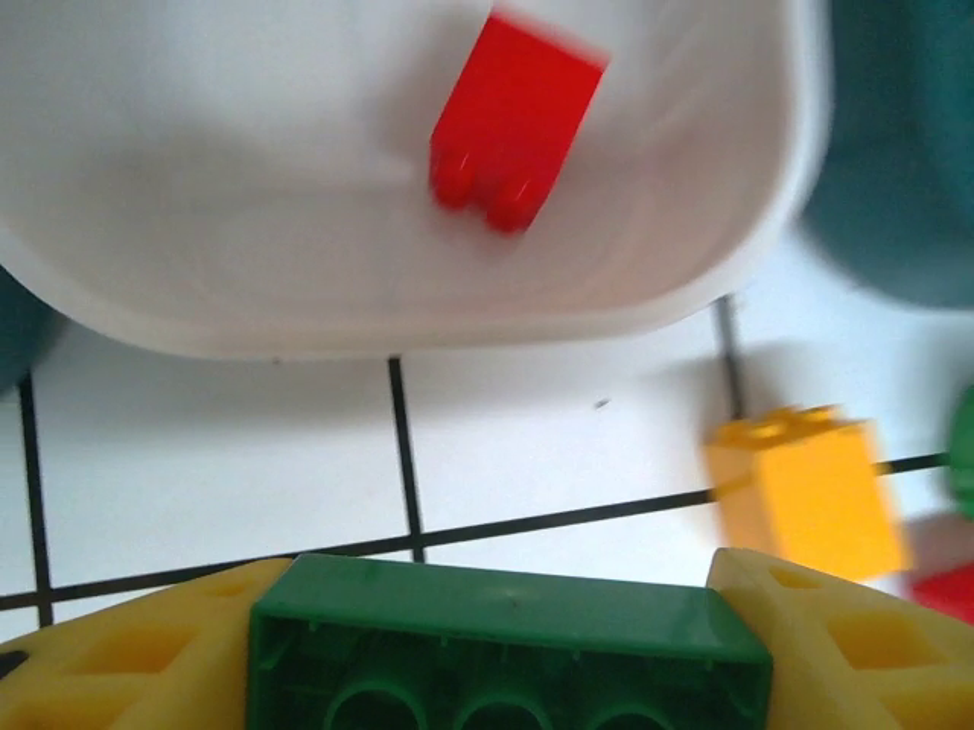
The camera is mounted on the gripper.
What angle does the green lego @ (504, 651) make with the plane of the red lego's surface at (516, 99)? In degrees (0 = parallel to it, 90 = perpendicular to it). 7 degrees.
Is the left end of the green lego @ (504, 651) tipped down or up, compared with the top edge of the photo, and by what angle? Up by 2 degrees.
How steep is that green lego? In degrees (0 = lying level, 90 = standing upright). 6 degrees.
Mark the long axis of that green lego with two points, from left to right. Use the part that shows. (247, 640) and (771, 659)
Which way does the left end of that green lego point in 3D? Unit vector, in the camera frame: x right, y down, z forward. [-1.00, -0.03, 0.01]
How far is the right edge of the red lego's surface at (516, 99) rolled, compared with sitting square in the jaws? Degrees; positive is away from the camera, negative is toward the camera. 7
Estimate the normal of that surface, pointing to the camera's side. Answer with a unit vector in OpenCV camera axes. [0.11, -0.02, -0.99]
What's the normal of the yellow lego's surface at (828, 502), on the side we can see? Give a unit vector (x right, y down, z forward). [0.07, -0.06, -1.00]
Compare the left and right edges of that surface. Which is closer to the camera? The left edge.
